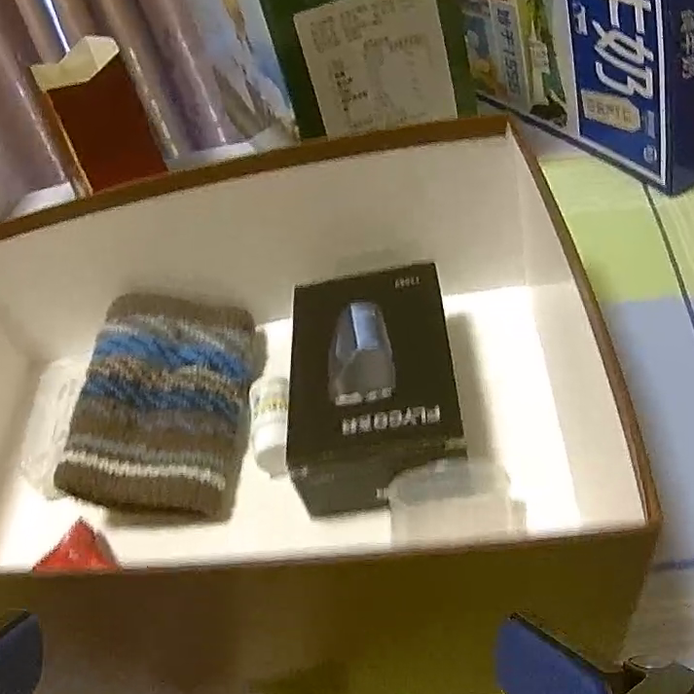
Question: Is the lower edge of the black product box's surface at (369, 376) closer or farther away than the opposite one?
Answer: Closer.

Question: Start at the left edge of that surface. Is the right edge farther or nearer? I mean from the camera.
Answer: Nearer.

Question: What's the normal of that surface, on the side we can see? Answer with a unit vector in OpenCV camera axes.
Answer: [-0.22, -0.71, -0.67]

